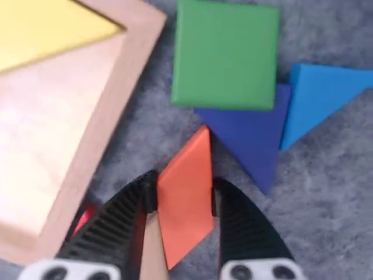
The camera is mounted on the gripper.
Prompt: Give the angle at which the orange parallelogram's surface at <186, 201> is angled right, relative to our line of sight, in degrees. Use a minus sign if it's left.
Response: 3

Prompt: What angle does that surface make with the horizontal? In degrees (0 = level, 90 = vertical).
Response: 4°.

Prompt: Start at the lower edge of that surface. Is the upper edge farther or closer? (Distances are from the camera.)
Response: Closer.

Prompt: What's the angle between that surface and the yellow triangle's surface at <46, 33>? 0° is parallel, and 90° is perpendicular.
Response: 2°.

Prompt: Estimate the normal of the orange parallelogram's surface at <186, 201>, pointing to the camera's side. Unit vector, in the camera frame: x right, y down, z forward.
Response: [0.04, 0.39, -0.92]

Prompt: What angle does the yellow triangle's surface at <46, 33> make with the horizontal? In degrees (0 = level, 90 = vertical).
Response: 2°.

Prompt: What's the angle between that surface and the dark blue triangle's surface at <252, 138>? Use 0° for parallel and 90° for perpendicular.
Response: 2°.

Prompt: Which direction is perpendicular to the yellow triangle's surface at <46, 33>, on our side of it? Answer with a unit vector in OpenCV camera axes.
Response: [0.07, 0.36, -0.93]

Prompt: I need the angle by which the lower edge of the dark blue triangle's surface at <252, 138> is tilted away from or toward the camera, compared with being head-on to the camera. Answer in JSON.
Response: {"direction": "away", "degrees": 19}

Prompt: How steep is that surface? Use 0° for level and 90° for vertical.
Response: 1°.

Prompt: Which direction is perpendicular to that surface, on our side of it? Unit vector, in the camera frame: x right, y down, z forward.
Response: [0.06, 0.32, -0.94]

